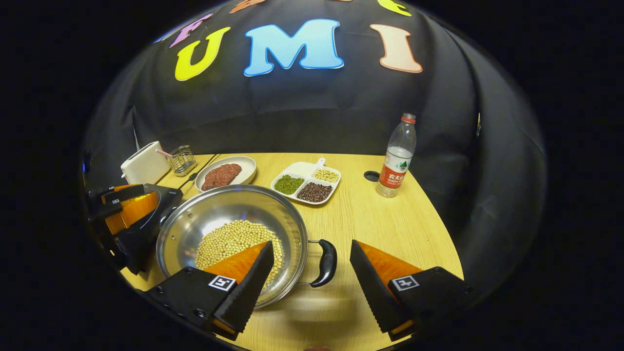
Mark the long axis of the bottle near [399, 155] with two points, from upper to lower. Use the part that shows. [410, 113] and [383, 195]
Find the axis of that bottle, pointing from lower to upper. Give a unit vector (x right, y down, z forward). (0.11, -0.89, -0.45)
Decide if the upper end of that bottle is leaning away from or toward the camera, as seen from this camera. toward
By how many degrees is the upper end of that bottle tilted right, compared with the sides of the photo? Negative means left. 18
